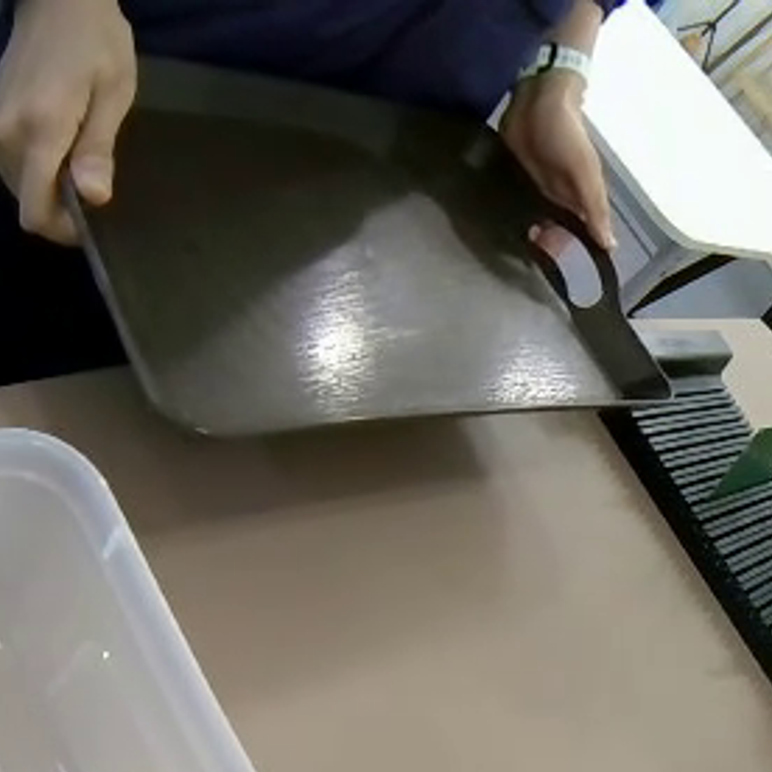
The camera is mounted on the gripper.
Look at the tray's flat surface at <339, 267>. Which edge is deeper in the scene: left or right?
the right edge

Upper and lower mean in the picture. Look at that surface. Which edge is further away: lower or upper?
the upper edge

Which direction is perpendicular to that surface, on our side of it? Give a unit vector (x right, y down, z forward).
(0.55, -0.58, -0.60)

